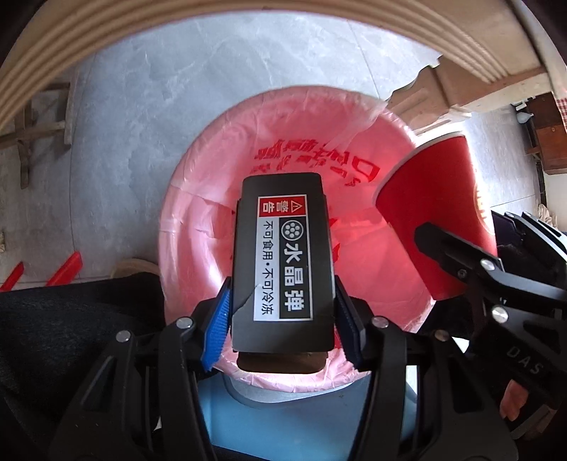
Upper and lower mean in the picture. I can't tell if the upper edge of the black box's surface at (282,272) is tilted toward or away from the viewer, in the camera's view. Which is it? Away
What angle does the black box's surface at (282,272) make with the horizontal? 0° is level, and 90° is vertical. 30°
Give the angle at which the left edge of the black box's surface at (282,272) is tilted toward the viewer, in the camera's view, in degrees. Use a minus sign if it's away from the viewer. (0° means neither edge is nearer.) -3
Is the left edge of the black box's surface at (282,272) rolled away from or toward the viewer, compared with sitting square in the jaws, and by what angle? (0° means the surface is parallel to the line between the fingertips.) Away by 3°
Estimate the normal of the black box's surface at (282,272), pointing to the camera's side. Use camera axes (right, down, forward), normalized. [-0.04, -0.42, -0.91]
